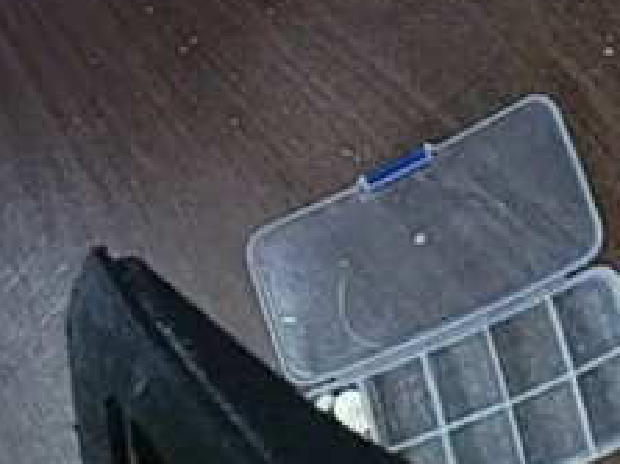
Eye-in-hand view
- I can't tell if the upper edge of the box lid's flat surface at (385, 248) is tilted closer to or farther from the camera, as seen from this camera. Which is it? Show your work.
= Normal (right, down, forward): (-0.21, -0.17, -0.96)
Result: farther
